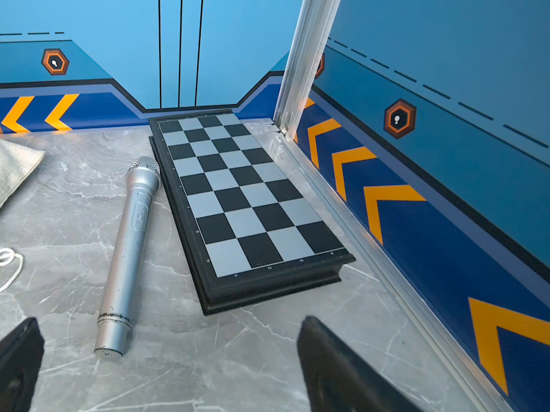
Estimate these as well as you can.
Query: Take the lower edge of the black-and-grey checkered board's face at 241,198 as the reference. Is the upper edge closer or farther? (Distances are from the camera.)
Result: farther
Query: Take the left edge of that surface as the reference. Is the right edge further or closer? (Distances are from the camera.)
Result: further
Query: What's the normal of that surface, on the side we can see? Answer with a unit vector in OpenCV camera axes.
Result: (0.25, -0.71, -0.66)
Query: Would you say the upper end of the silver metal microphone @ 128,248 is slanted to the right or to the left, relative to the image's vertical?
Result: right
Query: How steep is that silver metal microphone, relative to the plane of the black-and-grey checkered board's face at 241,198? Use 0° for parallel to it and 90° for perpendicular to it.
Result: 5 degrees
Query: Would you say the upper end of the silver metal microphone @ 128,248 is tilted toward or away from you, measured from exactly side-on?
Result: away
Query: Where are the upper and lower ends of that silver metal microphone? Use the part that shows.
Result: 147,156 and 107,357
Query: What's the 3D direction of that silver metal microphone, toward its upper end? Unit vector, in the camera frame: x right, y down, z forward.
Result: (-0.17, -0.76, 0.63)
